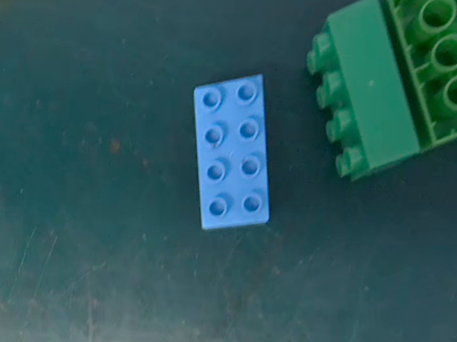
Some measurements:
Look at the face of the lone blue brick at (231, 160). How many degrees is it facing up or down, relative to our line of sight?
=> 13 degrees up
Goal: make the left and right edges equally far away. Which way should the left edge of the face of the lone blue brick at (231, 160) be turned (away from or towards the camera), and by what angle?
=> 0 degrees
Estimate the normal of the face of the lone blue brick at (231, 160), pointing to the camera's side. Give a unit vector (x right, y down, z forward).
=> (0.00, -0.20, -0.98)
